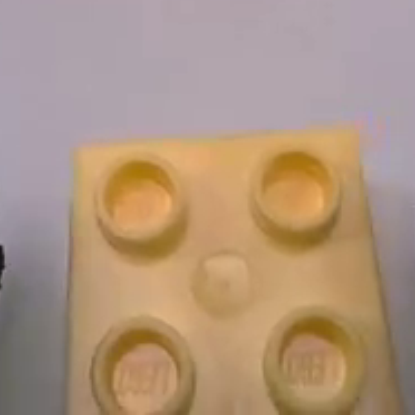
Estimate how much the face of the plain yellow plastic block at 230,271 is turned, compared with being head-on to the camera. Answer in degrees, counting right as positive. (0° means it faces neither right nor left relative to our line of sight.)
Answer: -1
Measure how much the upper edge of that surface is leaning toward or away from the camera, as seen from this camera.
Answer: 14° away from the camera
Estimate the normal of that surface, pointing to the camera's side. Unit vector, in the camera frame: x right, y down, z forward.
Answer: [-0.03, -0.31, -0.95]
